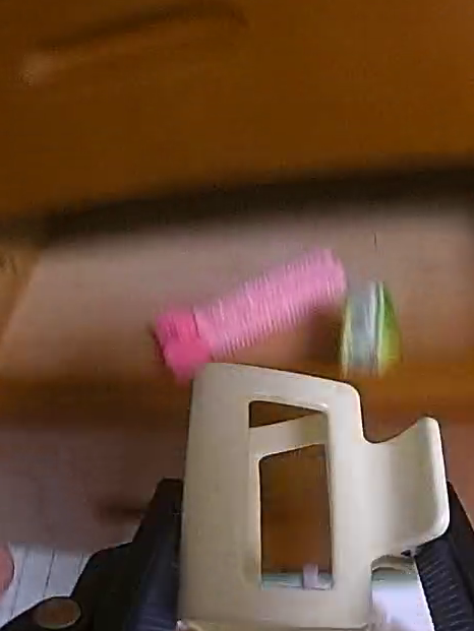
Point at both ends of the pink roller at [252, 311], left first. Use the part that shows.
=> [161, 353] and [343, 269]
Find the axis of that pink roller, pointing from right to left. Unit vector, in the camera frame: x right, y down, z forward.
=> x=-0.90, y=0.42, z=-0.13
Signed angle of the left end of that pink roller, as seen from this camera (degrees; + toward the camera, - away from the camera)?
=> 9
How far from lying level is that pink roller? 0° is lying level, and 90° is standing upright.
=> 4°
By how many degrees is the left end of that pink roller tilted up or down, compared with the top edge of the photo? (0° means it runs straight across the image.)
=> down by 25°
